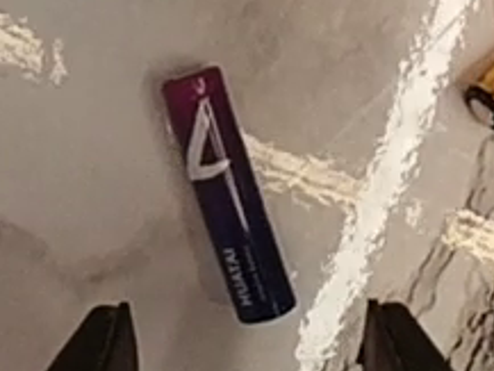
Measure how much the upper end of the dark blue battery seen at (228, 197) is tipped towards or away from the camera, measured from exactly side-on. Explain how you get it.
Ends: upper (189, 72); lower (269, 322)
Axis, lower to upper (right, down, forward): (-0.29, -0.93, -0.22)
Result: 14 degrees towards

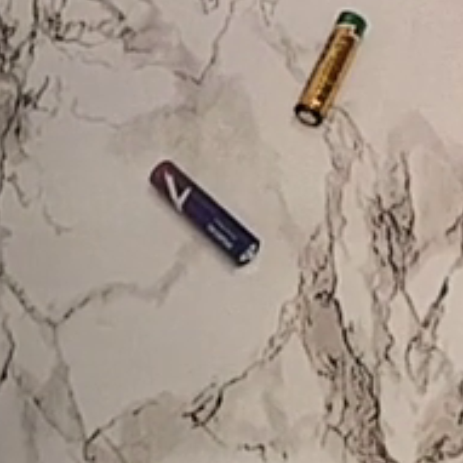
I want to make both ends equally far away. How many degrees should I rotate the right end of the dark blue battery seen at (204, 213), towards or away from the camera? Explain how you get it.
Ends: right (254, 259); left (153, 168)
Axis, left to right (right, down, forward): (0.69, 0.62, -0.38)
Result: Turn it 25 degrees away from the camera

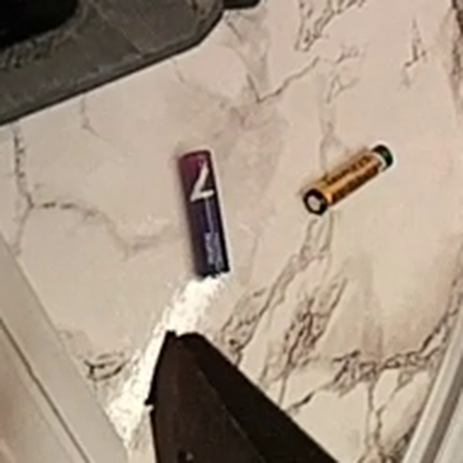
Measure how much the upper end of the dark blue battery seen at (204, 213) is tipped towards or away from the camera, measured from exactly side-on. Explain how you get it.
Ends: upper (193, 151); lower (214, 275)
Axis, lower to upper (right, down, forward): (-0.19, -0.98, 0.10)
Result: 8 degrees away

